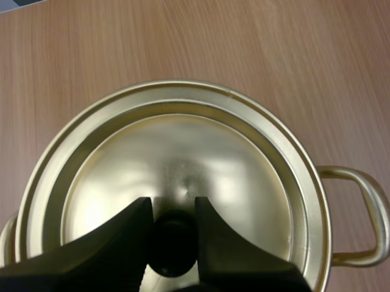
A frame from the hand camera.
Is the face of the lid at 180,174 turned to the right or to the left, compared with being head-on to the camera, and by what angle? 7° to the left.
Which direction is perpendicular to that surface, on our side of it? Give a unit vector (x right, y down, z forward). (-0.05, -0.15, -0.99)
